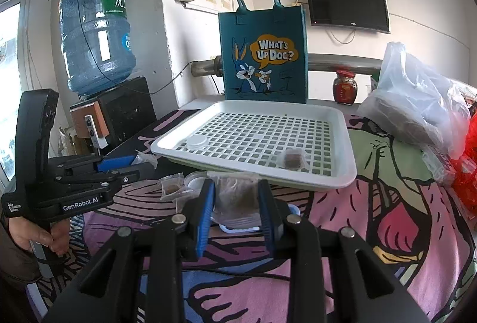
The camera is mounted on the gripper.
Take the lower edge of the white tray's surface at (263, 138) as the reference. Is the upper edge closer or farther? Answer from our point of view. farther
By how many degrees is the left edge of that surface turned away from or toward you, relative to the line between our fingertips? away from me by 6 degrees
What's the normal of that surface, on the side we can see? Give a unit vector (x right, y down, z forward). (-0.10, -0.81, -0.58)
